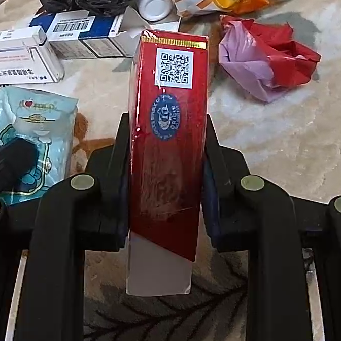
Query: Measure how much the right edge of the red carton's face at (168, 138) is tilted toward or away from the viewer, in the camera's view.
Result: 9 deg away from the viewer
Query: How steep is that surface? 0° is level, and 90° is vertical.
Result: 41 deg
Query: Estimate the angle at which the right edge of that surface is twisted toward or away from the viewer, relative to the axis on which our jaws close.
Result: 7 deg away from the viewer
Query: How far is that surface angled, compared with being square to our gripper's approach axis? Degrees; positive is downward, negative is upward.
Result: -26
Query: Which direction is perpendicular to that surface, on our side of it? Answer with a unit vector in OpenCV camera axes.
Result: x=0.15, y=0.22, z=-0.96
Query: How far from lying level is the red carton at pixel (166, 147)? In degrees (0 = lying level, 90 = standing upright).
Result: 29 deg
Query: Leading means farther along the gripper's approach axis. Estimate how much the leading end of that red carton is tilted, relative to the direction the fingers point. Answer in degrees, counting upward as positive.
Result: 64
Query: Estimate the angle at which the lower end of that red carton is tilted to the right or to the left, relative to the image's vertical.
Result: 2 deg to the left
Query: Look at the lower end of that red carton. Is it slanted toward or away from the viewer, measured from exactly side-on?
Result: away from the viewer
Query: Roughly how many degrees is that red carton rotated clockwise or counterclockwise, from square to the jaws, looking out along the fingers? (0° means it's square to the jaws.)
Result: 1 deg clockwise
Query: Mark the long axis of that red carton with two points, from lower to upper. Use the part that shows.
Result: (163, 262) and (169, 30)
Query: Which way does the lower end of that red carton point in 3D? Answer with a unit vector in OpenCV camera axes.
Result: x=-0.03, y=0.98, z=0.22
